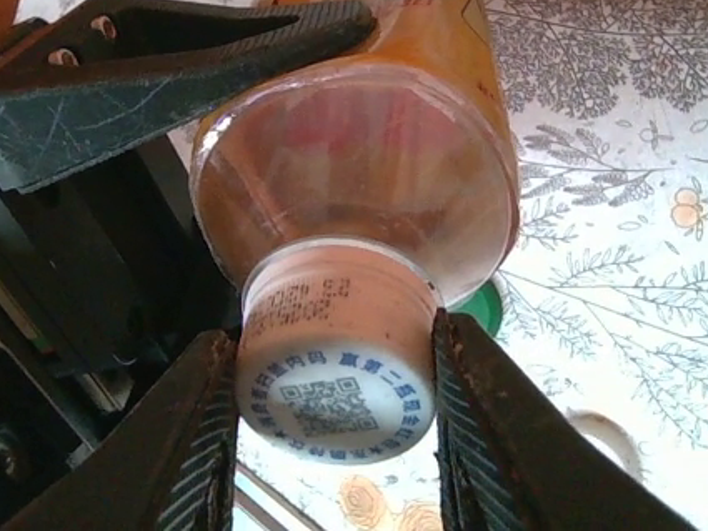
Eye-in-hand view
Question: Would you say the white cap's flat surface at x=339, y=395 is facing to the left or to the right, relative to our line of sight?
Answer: Left.

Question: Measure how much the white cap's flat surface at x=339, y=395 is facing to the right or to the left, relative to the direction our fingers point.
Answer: 7° left.

